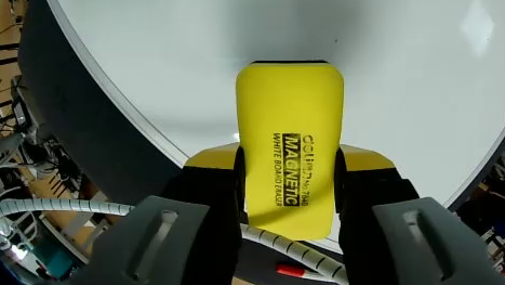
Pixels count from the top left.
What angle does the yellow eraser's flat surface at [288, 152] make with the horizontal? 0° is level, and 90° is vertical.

7 deg.

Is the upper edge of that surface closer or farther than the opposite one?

Closer.

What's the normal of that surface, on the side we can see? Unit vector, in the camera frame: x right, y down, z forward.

[-0.16, 0.38, -0.91]

